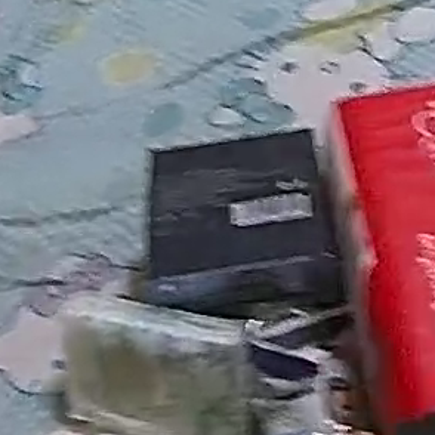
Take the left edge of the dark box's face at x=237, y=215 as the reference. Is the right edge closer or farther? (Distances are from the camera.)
closer
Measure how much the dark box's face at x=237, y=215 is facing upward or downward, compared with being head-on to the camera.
upward by 39 deg
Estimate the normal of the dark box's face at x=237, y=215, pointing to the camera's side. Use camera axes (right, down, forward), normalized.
(-0.20, -0.62, -0.76)
